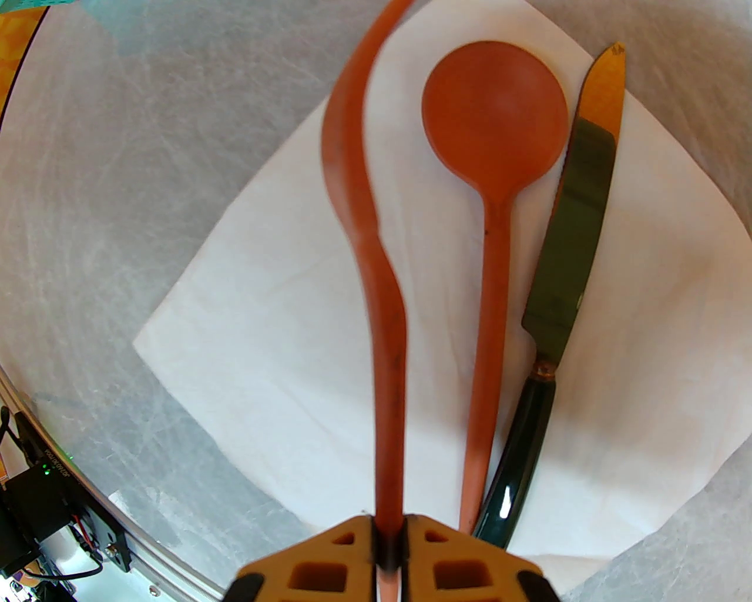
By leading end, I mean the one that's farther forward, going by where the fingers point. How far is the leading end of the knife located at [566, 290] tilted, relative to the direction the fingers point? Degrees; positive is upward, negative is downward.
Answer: 75
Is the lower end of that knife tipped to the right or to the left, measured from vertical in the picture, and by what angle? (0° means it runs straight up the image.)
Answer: To the left by 13°
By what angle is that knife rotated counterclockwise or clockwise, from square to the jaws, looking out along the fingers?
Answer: Clockwise by 12°
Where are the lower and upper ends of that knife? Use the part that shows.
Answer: [480, 539] and [595, 37]
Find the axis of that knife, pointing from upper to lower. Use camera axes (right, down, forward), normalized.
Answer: [-0.19, 0.97, 0.15]
